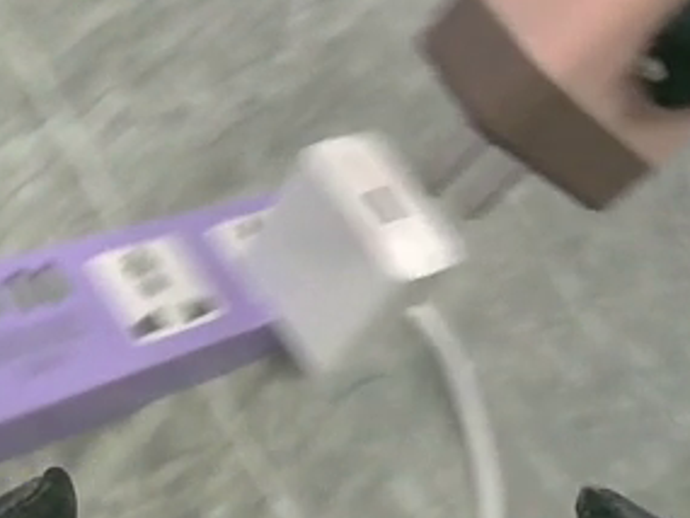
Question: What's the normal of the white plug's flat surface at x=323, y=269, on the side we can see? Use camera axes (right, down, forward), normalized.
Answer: x=-0.66, y=0.21, z=-0.72

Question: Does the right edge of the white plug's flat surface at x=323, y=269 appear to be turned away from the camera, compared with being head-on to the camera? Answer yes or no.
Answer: no

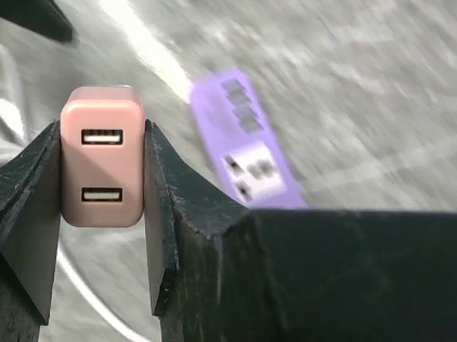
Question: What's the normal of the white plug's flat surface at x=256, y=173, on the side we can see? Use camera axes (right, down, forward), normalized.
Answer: x=0.08, y=-0.03, z=-1.00

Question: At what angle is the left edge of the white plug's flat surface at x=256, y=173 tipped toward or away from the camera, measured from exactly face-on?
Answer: 8° toward

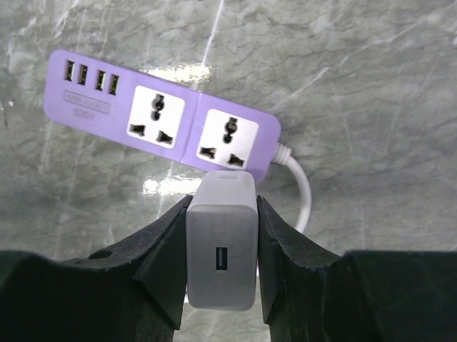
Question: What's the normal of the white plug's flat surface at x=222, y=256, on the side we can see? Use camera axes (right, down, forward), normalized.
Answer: x=-0.05, y=0.20, z=-0.98

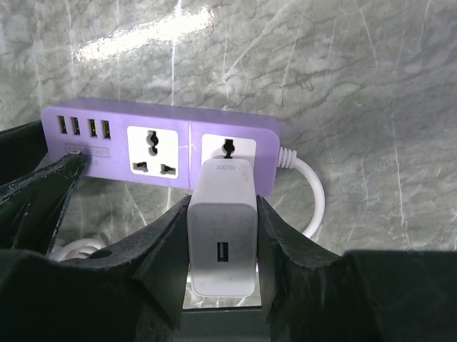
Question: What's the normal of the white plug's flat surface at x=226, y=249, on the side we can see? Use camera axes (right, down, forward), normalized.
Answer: x=-0.05, y=0.34, z=-0.94

